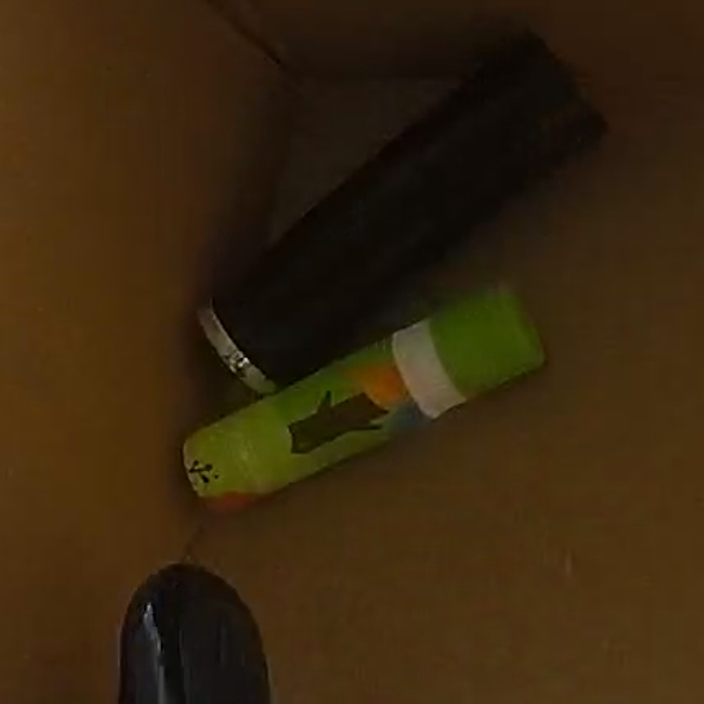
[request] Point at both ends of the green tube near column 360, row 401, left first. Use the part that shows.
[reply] column 190, row 484 and column 529, row 318
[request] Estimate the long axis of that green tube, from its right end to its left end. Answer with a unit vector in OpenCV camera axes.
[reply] (-0.86, 0.44, 0.27)
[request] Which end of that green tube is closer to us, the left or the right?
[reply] the right end
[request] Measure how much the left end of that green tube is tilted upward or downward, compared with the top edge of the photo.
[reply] downward by 26 deg
